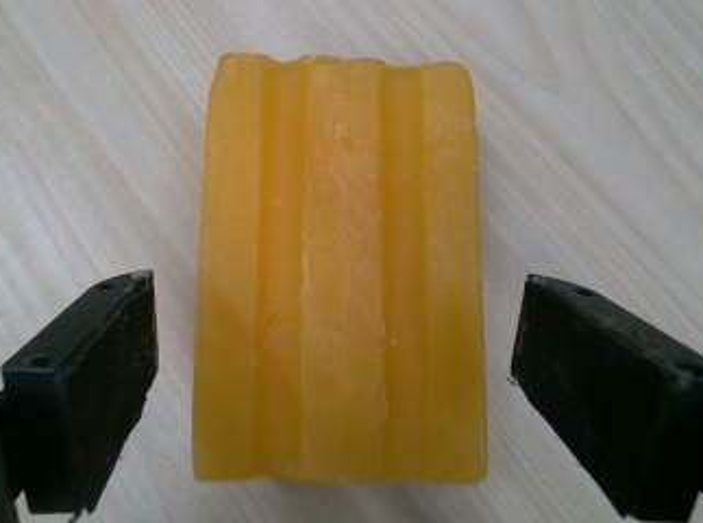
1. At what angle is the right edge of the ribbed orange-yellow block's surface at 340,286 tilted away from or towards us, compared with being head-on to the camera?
7° away
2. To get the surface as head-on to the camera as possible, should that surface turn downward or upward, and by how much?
Turn it 4° down
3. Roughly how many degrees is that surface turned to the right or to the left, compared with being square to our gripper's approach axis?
0°
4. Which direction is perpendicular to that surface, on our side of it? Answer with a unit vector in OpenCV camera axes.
x=0.14, y=-0.11, z=-0.98
